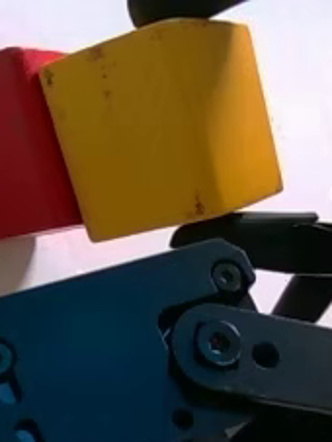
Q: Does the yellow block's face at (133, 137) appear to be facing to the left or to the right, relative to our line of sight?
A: left
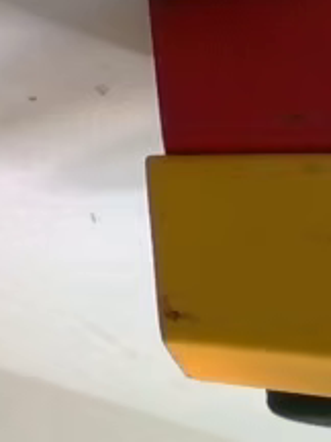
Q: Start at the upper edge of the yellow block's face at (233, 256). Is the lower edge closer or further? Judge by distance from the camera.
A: closer
